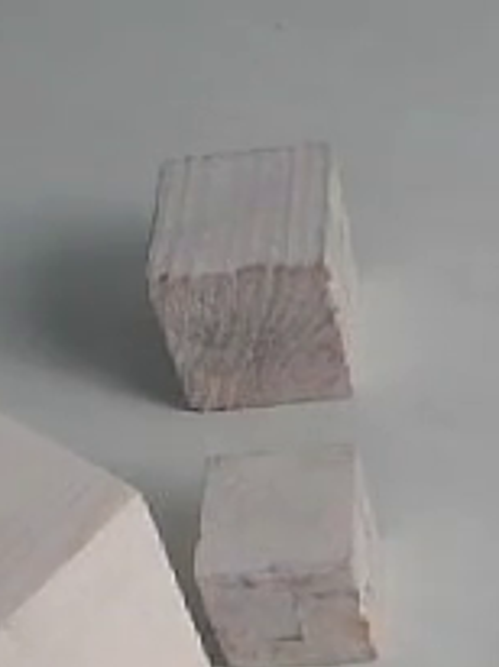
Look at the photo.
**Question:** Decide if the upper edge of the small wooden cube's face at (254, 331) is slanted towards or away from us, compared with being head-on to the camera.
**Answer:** towards

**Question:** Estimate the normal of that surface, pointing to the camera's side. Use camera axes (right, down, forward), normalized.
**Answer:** x=-0.06, y=0.69, z=-0.73

